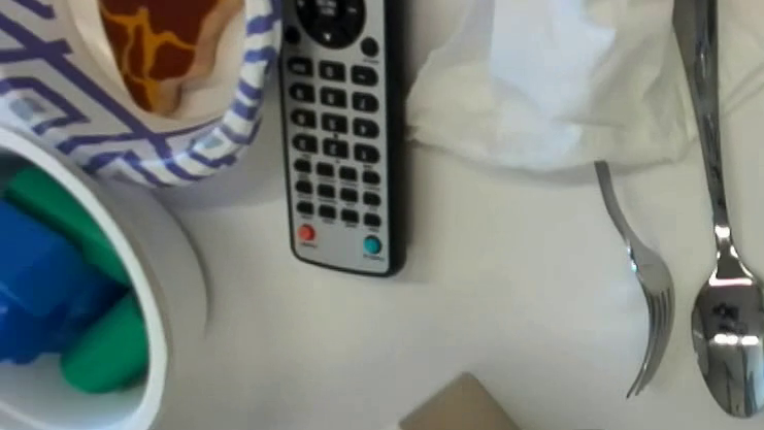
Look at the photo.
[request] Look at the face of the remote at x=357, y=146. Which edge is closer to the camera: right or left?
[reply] Right.
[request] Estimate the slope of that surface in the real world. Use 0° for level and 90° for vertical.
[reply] 2°.
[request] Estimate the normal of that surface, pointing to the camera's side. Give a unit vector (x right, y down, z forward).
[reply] x=-0.53, y=0.19, z=-0.83
